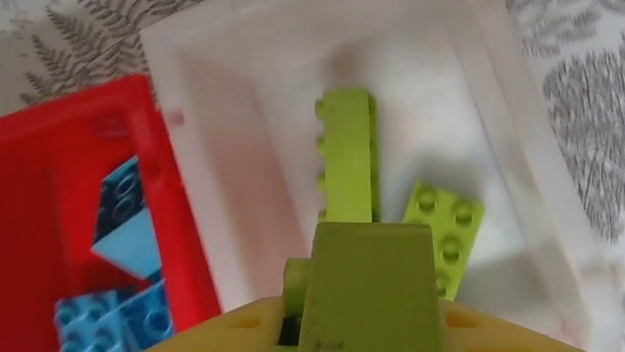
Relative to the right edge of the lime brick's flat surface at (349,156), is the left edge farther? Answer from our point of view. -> yes
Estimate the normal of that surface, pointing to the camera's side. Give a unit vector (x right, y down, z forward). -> (-0.23, 0.03, -0.97)
